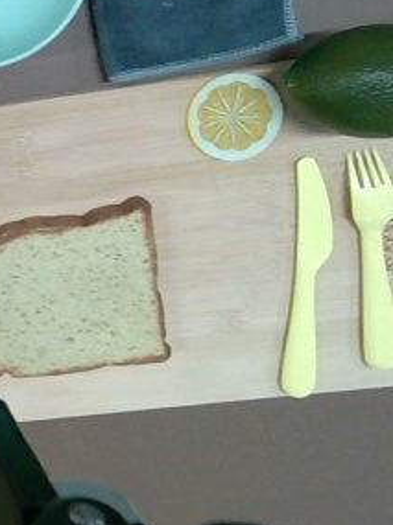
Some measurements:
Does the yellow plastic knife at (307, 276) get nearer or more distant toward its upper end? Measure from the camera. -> Nearer.
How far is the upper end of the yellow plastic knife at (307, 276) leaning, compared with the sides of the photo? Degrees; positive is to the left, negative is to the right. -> -5
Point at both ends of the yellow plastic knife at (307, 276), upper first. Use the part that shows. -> (317, 158) and (296, 397)
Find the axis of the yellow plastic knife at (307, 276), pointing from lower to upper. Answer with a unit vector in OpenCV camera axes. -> x=0.08, y=-0.94, z=-0.33
